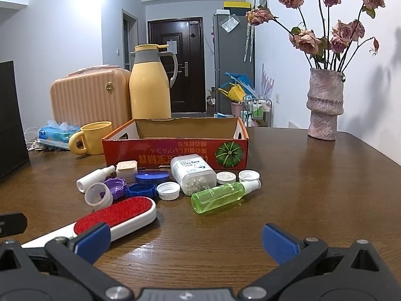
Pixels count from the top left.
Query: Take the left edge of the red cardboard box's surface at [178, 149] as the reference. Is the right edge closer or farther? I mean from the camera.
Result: closer
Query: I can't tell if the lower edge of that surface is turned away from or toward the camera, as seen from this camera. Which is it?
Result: away
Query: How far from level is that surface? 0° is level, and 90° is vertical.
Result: 87°
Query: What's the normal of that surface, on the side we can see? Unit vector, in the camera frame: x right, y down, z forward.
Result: [-0.07, 0.38, -0.92]
